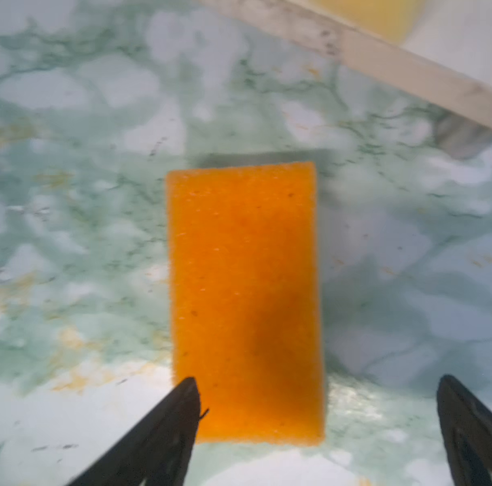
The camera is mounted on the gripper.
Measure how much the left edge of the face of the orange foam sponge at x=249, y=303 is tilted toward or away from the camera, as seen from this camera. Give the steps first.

Normal (right, down, forward): [-0.35, 0.01, -0.94]
Result: 20 degrees away

